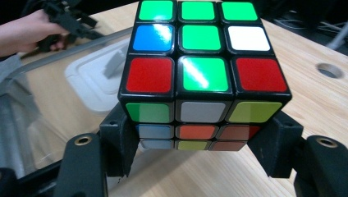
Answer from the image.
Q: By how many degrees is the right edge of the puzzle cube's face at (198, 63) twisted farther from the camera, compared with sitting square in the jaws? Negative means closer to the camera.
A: -2
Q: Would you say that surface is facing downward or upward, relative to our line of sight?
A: up
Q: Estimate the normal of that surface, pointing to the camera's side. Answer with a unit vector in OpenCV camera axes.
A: x=-0.03, y=-0.47, z=-0.88
